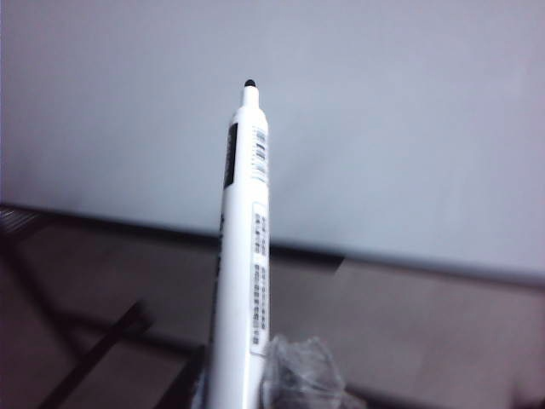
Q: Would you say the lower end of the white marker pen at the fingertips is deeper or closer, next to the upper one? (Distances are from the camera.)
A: closer
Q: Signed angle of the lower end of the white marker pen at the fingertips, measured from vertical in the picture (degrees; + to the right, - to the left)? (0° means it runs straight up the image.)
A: -2
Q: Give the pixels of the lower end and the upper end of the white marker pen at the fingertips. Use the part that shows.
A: (239, 408) and (250, 80)
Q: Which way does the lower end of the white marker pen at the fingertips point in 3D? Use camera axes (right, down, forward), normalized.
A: (0.01, 0.88, -0.48)
